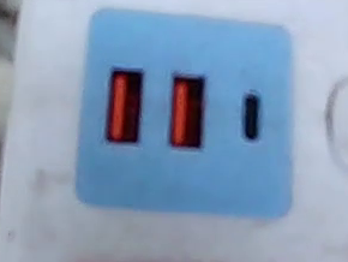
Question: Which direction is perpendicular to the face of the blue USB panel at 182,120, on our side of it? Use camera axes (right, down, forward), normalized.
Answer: (0.10, -0.30, -0.95)

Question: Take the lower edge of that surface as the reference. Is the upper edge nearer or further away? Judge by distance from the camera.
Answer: further away

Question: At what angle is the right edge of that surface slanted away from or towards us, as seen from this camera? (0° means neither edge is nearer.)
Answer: away from us by 7°

